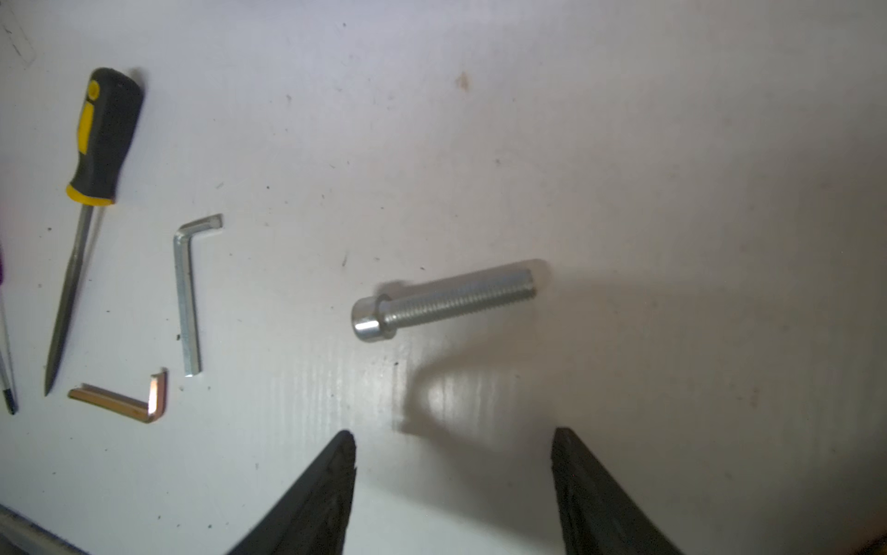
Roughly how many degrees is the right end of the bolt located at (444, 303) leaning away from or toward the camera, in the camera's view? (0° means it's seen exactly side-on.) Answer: 18° toward
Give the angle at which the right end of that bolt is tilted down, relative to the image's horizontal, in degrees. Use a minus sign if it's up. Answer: -14
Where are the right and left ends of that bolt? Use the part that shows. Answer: (534, 281) and (352, 326)
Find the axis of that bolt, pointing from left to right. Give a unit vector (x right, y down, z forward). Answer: x=0.93, y=-0.24, z=-0.27
